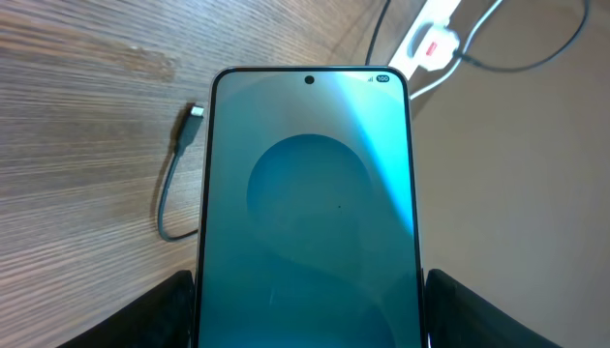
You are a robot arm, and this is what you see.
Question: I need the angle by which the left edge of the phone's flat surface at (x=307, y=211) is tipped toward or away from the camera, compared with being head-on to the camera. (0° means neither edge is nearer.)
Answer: toward by 1°

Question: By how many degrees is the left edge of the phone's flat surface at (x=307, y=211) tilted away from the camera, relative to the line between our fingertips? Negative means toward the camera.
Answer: -1

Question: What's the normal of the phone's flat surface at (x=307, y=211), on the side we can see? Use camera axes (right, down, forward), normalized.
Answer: (0.01, -0.16, -0.99)

